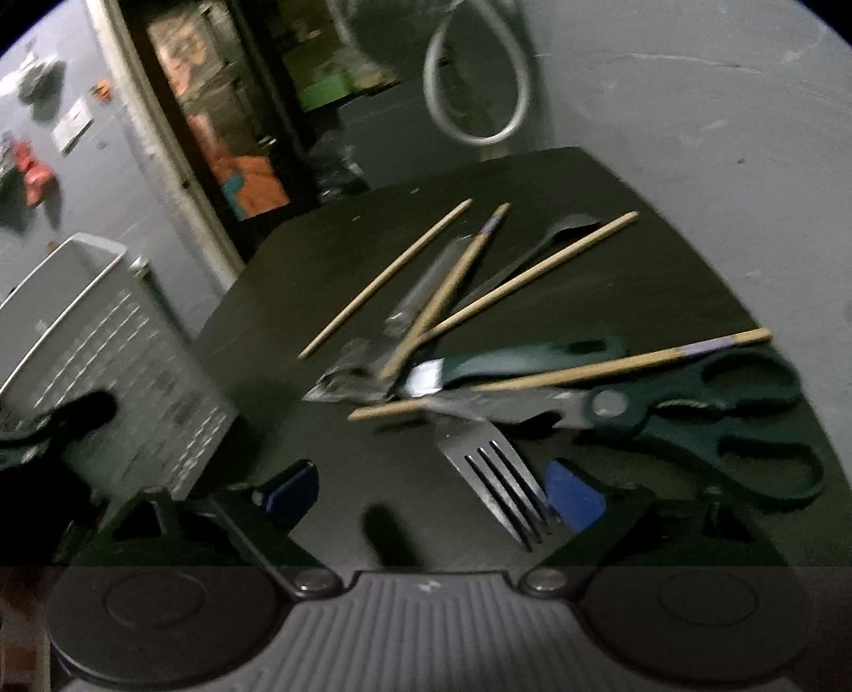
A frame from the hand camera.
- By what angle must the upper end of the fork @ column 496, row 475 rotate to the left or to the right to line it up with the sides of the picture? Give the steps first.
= Ends: upper column 446, row 411; lower column 545, row 538
Result: Turn it to the right by 38°.
